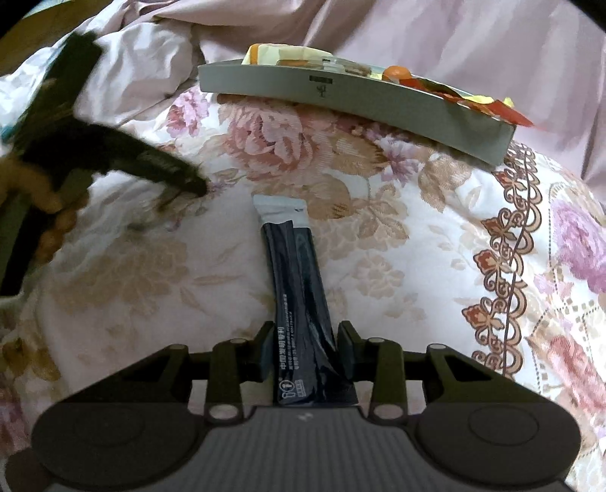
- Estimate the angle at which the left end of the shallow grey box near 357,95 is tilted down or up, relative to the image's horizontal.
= Up by 13°
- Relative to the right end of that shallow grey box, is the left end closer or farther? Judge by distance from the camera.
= Farther
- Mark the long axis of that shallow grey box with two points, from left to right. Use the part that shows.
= 197,77 and 508,150
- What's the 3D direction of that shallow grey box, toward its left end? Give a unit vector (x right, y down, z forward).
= [-0.83, -0.41, 0.38]
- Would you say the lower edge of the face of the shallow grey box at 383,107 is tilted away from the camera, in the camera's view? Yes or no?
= Yes
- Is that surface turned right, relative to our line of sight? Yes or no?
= No
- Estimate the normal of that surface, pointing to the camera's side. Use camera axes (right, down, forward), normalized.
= [-0.55, 0.64, -0.53]
